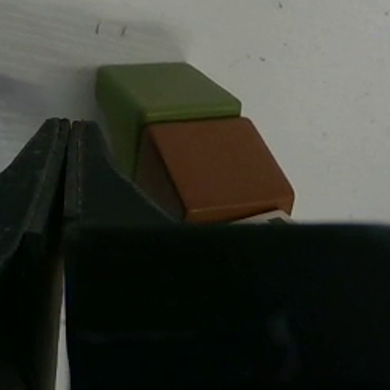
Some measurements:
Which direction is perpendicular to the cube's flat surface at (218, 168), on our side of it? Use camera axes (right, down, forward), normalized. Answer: [0.29, -0.59, -0.76]
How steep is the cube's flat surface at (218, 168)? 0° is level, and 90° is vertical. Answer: 69°
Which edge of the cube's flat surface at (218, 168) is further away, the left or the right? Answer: The right edge
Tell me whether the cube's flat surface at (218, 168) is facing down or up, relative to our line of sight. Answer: Up
